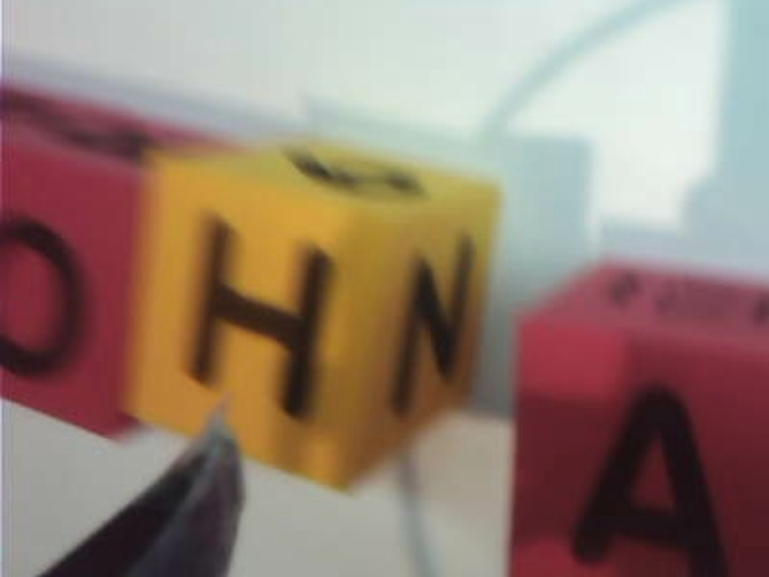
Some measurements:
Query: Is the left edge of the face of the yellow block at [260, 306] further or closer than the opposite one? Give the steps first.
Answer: Normal (right, down, forward): (-0.50, 0.21, -0.84)
Result: further
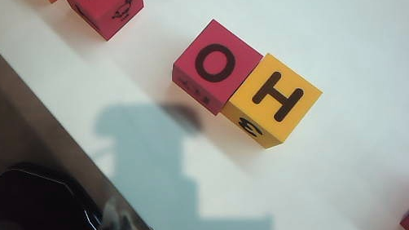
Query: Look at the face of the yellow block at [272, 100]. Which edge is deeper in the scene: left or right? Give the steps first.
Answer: Normal (right, down, forward): (0.09, -0.17, -0.98)
Result: right
